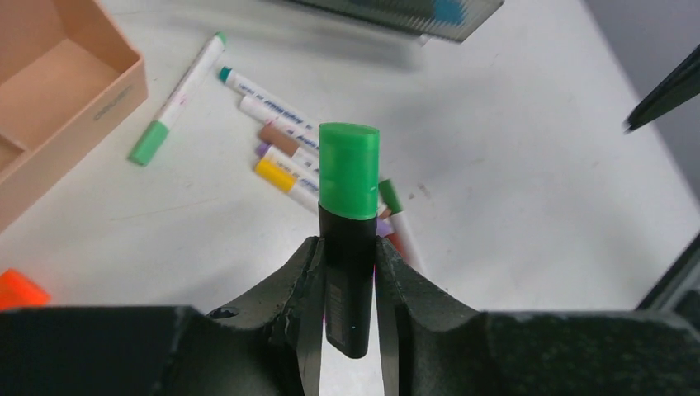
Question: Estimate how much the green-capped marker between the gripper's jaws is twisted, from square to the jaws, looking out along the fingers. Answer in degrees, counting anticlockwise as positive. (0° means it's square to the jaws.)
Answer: -2

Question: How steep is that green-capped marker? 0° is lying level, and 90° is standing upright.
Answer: 37 degrees

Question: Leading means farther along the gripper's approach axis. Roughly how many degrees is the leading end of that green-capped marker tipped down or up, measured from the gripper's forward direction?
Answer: up by 63 degrees

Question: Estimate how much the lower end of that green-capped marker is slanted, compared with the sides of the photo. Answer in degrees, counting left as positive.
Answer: 1

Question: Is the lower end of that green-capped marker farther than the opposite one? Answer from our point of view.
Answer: yes

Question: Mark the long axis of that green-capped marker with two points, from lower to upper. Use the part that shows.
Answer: (346, 357) and (351, 123)

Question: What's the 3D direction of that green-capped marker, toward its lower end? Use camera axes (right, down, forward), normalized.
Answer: x=-0.02, y=0.92, z=0.39

